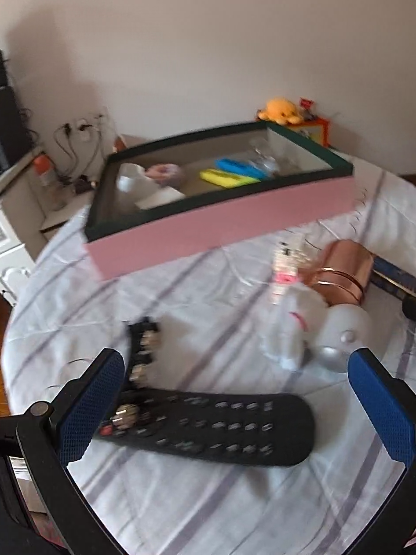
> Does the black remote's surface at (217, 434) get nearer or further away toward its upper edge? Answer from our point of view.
further away
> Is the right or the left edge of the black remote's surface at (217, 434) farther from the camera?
left
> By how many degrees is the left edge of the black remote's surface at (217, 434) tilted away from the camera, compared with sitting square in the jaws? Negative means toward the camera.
7
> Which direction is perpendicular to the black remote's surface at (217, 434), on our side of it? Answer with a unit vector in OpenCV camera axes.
x=-0.17, y=-0.71, z=-0.69
